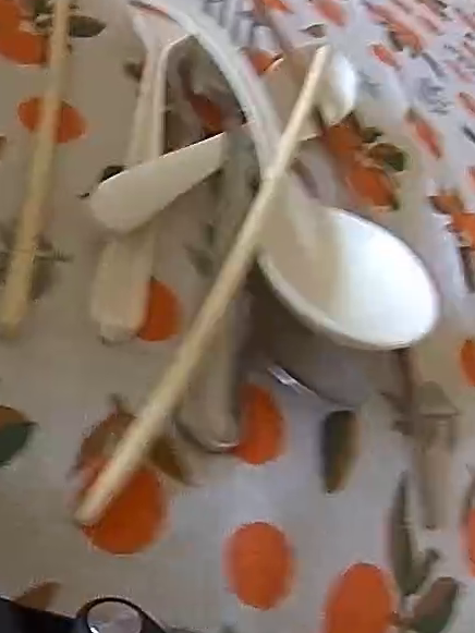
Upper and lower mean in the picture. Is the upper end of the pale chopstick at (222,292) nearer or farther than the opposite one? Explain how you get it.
Ends: upper (323,43); lower (81,523)
Axis, lower to upper (right, down, forward): (0.38, -0.71, 0.60)
Result: Farther
